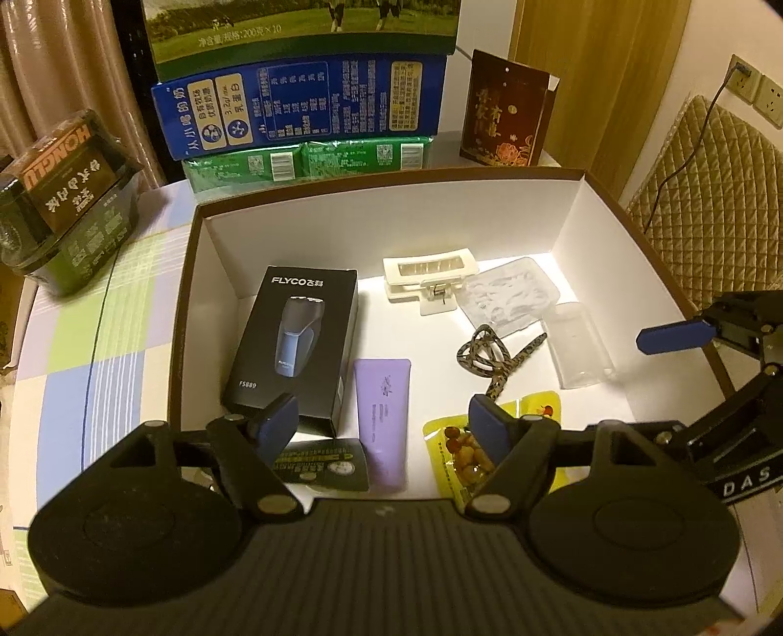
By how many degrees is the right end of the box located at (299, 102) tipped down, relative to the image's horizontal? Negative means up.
-6
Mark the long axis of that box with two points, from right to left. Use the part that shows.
(445, 99) and (156, 128)
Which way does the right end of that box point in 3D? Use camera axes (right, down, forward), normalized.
[0.99, -0.07, 0.10]
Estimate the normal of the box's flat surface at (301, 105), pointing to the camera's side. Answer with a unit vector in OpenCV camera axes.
[0.12, 0.82, -0.56]
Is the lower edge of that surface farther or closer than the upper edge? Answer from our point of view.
farther
